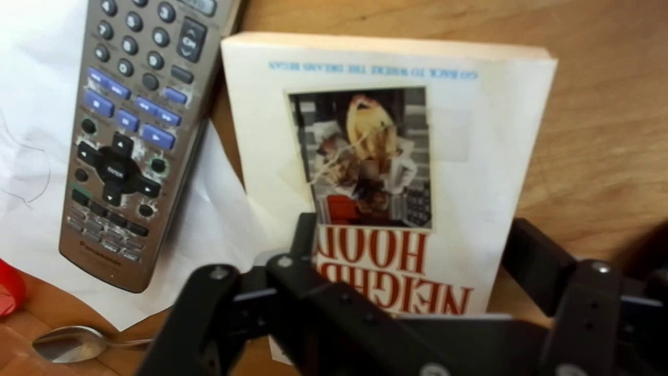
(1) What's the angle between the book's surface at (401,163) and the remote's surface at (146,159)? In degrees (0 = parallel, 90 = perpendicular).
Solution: 4 deg
